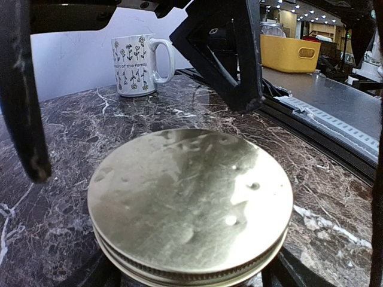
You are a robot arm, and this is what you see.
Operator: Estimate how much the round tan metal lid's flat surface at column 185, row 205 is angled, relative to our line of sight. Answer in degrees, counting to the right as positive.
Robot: 1
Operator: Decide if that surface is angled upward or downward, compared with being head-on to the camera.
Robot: upward
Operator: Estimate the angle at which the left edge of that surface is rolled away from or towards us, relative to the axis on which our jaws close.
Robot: 2 deg towards us
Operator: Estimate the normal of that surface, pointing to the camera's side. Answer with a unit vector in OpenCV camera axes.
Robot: x=0.03, y=-0.83, z=-0.56
